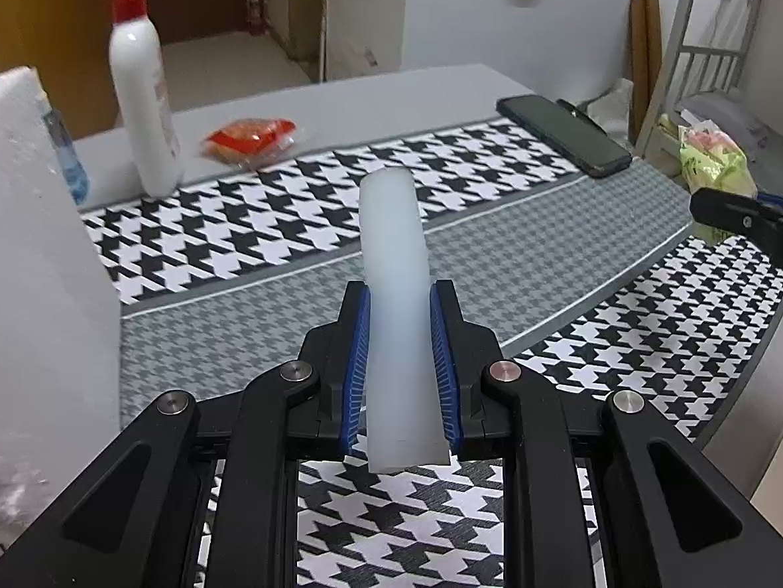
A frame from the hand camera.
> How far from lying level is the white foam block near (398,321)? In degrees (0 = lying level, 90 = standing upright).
14 degrees
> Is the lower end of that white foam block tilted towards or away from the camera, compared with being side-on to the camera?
towards
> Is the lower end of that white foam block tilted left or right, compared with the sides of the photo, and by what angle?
right by 3 degrees
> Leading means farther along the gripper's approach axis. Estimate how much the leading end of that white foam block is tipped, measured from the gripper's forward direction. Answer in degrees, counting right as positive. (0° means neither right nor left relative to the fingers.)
-3
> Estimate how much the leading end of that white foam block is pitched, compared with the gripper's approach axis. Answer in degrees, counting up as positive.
35
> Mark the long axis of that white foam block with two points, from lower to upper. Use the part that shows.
(405,471) and (391,169)
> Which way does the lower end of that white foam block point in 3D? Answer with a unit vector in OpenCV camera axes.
x=0.03, y=0.91, z=-0.42
